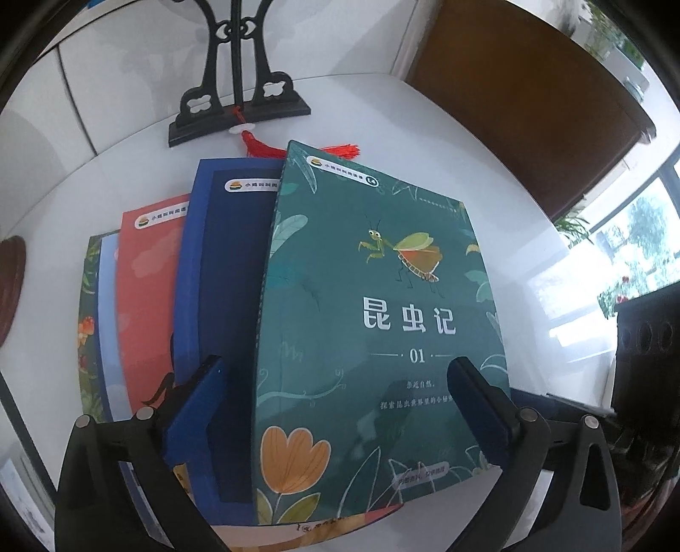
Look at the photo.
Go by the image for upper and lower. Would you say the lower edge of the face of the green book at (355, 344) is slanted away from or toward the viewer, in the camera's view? toward
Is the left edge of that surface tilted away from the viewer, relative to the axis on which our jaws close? no
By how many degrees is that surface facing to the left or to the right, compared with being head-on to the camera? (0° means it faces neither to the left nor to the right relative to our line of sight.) right by 27°
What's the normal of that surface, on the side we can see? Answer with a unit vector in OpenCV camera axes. x=0.39, y=-0.43, z=-0.81
